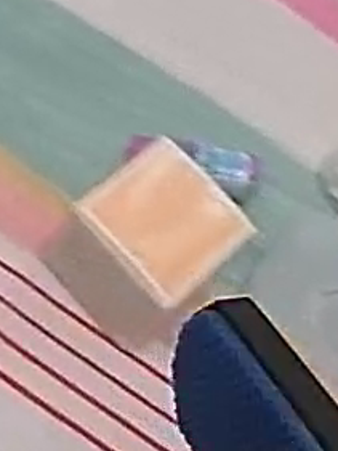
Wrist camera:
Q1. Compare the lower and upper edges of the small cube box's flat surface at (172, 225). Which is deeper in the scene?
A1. Upper

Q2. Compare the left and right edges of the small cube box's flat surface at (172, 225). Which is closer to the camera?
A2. Left

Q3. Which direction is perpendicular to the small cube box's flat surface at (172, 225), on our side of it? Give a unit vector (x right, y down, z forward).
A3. [0.35, -0.46, -0.82]

